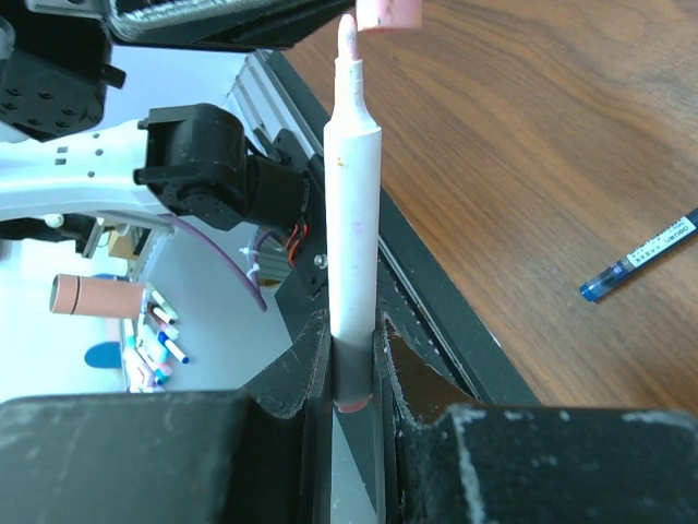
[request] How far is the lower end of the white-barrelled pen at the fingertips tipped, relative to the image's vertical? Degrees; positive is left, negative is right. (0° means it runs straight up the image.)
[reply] 0
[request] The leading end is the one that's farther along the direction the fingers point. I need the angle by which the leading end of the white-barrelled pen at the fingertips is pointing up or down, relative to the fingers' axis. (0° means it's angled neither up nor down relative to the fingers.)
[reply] Up by 70°.
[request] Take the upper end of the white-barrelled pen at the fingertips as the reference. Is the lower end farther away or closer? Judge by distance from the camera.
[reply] Farther away.
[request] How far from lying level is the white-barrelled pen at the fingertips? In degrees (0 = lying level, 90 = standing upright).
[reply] 29°.
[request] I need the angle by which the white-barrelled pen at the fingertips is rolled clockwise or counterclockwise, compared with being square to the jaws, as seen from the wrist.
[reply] 0°.
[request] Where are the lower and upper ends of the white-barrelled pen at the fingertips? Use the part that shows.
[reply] x=353, y=411 and x=351, y=14
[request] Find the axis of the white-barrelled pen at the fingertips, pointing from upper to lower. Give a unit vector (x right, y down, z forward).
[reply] (0.01, 0.87, 0.49)
